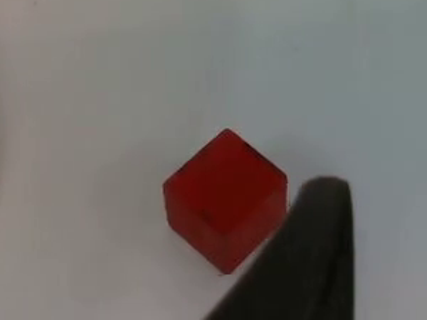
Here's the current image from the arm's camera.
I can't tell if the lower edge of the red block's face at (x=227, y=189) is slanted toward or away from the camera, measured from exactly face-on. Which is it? Toward.
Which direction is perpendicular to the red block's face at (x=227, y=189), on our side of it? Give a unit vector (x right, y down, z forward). x=-0.03, y=-0.52, z=-0.85
